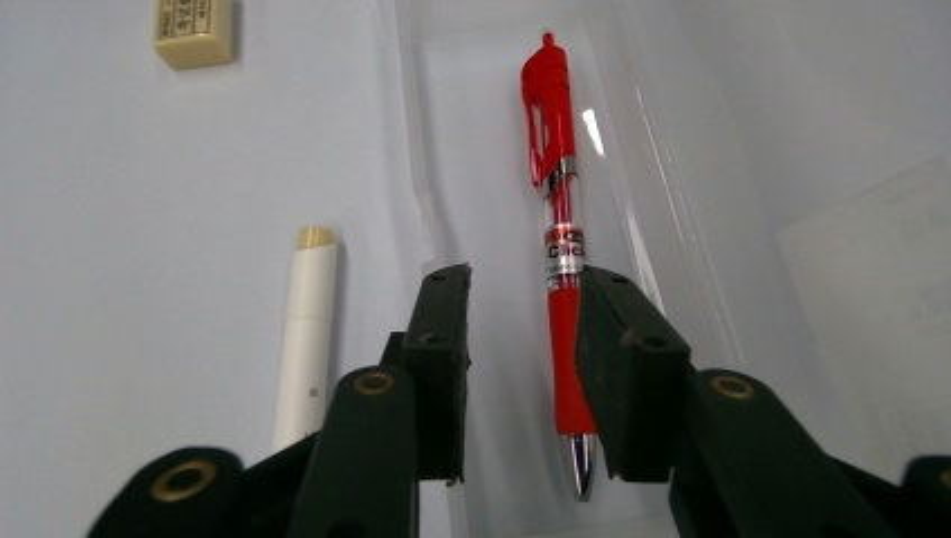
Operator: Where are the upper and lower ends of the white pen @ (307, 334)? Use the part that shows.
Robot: (318, 227) and (296, 449)
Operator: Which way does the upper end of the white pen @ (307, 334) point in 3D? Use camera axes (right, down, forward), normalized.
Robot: [0.00, -0.96, 0.29]
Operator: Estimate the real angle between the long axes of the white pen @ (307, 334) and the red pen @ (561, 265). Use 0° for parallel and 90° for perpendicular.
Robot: 2°
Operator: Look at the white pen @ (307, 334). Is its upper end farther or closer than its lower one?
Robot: farther
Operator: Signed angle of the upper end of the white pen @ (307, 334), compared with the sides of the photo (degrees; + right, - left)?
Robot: 6
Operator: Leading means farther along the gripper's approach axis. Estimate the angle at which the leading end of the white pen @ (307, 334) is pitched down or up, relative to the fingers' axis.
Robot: 55° up
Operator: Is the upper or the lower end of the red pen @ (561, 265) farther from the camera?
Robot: the upper end
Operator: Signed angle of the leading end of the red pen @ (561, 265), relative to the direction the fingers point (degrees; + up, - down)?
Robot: 53
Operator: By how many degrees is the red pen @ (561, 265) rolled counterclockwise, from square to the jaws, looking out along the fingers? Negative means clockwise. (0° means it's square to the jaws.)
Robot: 1
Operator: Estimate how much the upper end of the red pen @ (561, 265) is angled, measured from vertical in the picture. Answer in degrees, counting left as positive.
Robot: 4
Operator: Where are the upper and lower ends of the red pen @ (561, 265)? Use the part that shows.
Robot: (543, 32) and (578, 498)
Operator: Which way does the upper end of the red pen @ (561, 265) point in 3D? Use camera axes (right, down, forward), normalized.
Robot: [-0.01, -0.94, 0.33]
